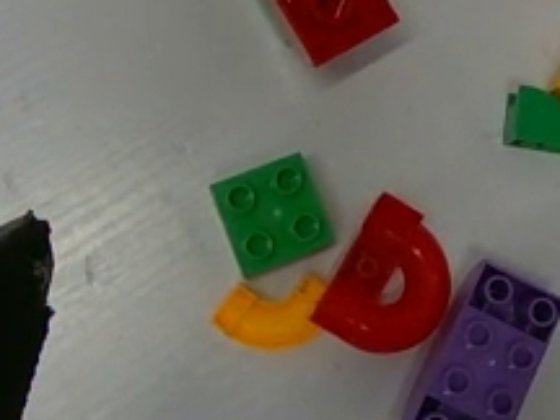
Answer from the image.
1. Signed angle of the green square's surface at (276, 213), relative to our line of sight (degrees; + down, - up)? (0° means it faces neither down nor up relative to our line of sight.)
-6
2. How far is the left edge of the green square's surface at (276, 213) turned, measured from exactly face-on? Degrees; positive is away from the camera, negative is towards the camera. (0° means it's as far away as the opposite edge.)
-5
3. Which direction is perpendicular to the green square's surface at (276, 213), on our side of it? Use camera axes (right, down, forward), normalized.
(0.09, -0.11, -0.99)
